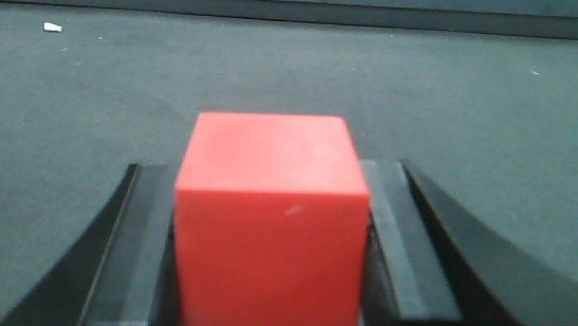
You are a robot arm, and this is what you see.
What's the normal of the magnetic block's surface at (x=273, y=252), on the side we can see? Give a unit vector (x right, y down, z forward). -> (0.04, 0.52, -0.85)
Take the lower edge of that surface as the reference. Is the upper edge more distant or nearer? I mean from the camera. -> nearer
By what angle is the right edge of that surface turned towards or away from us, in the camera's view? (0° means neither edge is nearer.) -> 1 degree away
